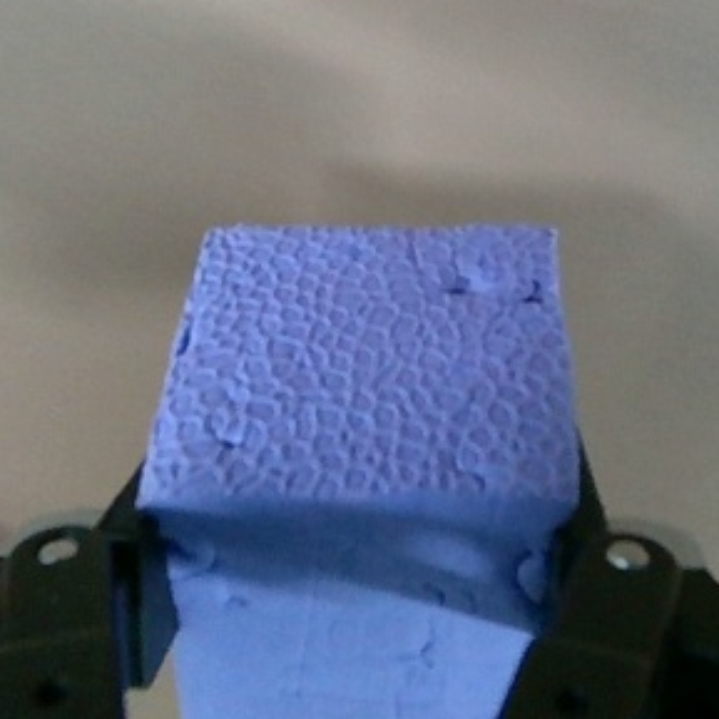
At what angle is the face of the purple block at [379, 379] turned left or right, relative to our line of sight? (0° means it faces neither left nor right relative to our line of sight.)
3 deg left
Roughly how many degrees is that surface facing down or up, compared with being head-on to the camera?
42 deg up
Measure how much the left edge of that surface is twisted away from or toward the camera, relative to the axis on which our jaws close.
0 deg
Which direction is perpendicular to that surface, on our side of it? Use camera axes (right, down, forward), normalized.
[-0.06, -0.68, -0.73]
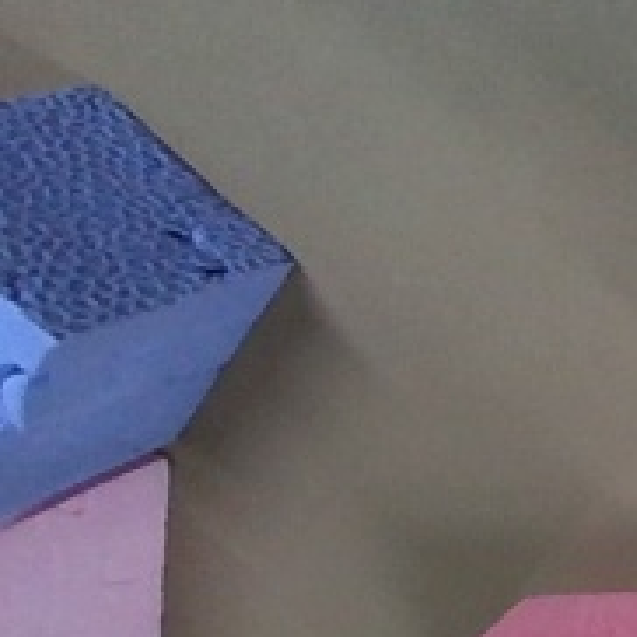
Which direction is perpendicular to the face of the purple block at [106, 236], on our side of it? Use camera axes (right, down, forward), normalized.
[0.37, -0.67, -0.64]
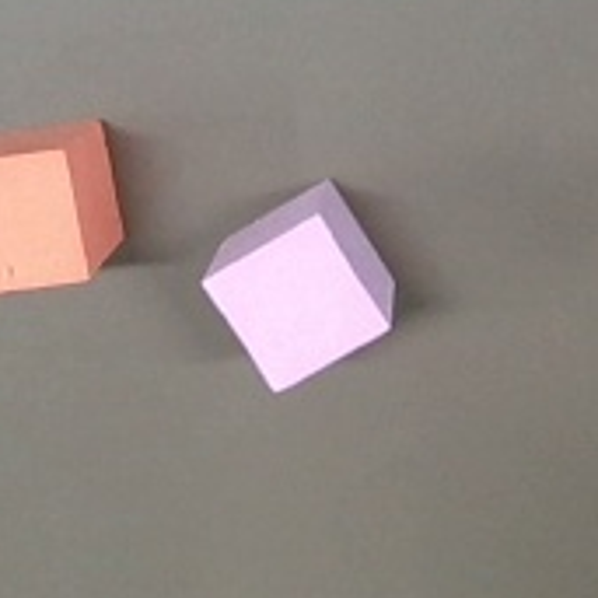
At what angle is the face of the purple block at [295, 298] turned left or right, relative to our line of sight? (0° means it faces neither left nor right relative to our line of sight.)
6 deg left
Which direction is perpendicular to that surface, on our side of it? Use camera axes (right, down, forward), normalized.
[-0.09, 0.33, -0.94]
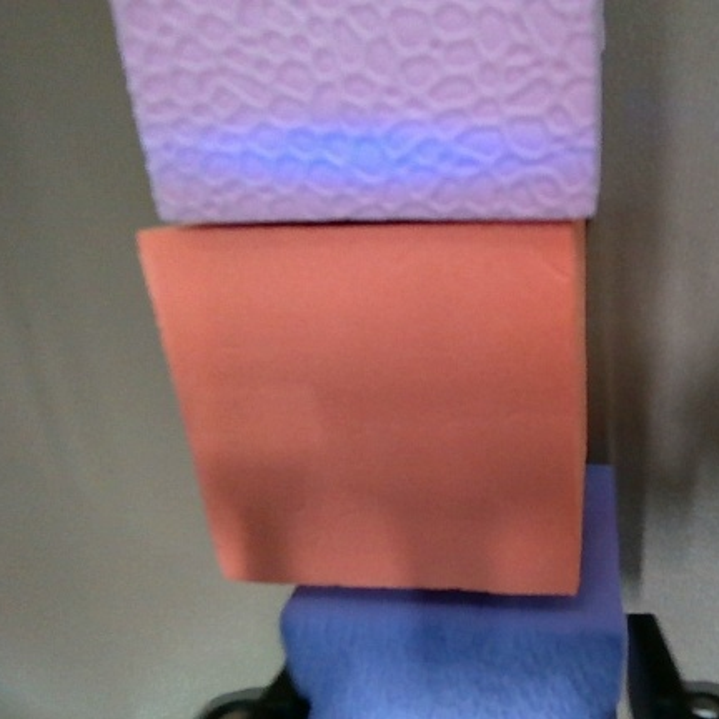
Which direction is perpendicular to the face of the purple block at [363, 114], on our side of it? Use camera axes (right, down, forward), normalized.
[-0.33, 0.35, -0.88]
